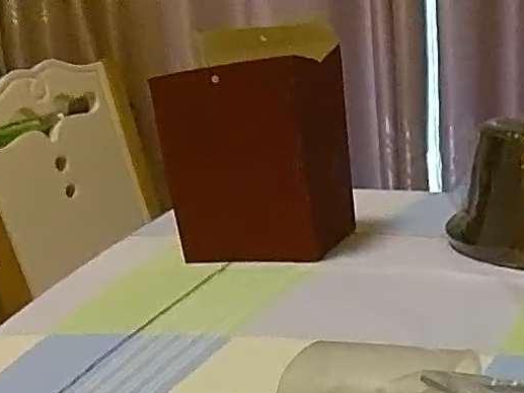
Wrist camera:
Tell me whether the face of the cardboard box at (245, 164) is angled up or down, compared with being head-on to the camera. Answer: down
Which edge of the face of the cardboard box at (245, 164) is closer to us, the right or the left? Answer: the right edge
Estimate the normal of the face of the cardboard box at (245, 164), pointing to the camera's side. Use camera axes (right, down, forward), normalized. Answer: (-0.43, 0.32, -0.84)
